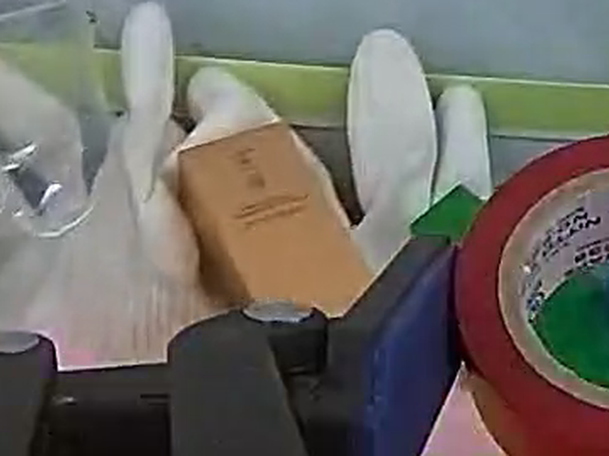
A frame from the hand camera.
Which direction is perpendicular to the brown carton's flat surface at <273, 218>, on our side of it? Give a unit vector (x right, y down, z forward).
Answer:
[-0.02, -0.60, -0.80]
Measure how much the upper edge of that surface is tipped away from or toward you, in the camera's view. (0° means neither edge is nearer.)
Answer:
37 degrees away from me.
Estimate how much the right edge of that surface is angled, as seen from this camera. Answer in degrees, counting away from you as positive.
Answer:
-2
